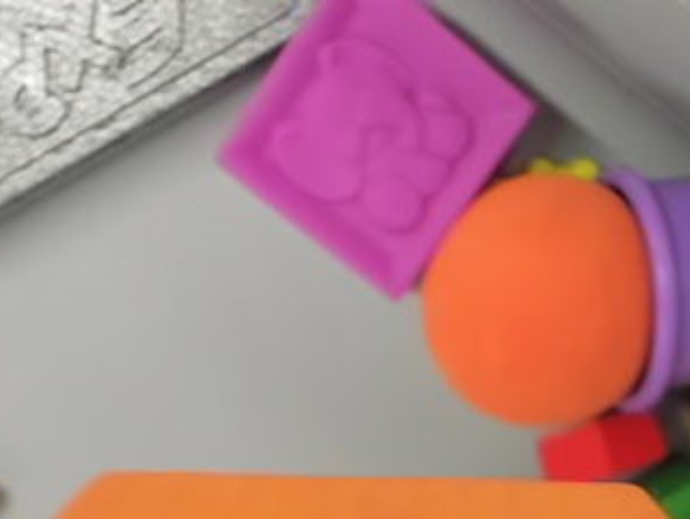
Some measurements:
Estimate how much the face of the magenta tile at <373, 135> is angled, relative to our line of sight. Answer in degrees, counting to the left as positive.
-3
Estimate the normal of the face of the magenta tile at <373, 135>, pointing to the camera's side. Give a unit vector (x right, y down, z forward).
x=0.02, y=-0.05, z=-1.00
